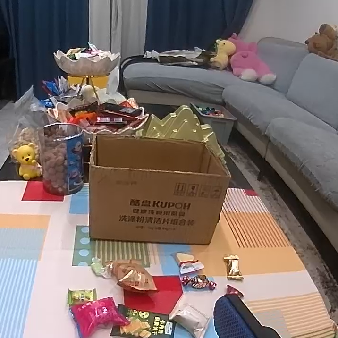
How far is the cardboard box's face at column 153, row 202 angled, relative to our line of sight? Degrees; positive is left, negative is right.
-6
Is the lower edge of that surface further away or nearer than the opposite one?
Further away.
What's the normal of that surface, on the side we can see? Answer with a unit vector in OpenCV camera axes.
x=0.14, y=0.47, z=-0.87
